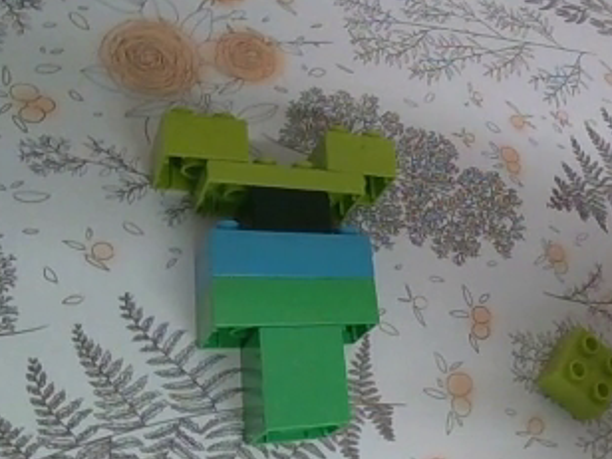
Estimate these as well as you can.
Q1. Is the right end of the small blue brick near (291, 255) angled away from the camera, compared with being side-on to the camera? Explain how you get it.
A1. Ends: right (373, 257); left (205, 252)
Axis, left to right (right, down, forward): (0.96, 0.05, 0.28)
Result: yes

